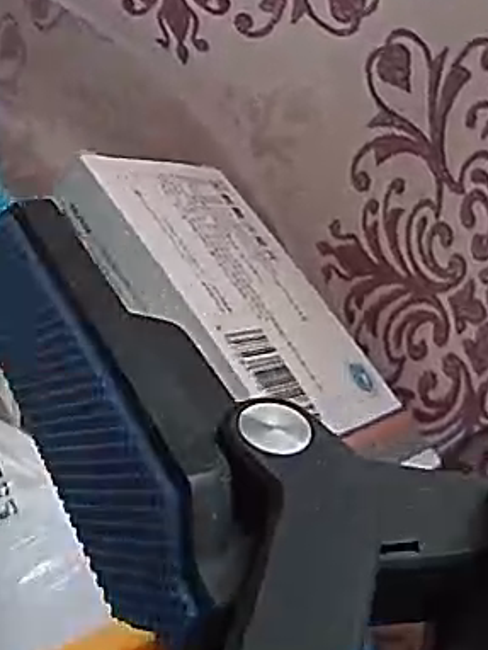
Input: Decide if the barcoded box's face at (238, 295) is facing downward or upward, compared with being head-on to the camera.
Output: Upward
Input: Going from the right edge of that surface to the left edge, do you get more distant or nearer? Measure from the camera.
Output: Nearer
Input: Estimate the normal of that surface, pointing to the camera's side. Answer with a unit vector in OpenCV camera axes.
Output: x=0.65, y=-0.63, z=-0.41
